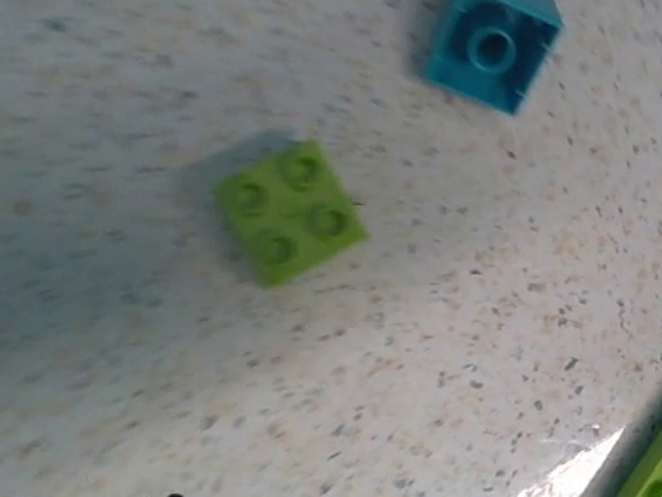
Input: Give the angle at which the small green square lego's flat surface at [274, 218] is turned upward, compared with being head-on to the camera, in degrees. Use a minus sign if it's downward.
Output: 6
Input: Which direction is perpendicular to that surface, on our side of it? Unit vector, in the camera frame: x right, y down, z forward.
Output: (0.08, -0.06, -0.99)
